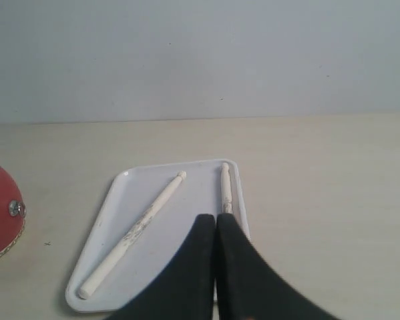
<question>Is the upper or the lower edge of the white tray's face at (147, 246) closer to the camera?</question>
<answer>Lower.</answer>
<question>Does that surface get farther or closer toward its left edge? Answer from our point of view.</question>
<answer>Farther.</answer>
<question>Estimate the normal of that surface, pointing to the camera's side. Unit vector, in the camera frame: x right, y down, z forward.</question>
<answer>(-0.11, -0.85, -0.51)</answer>
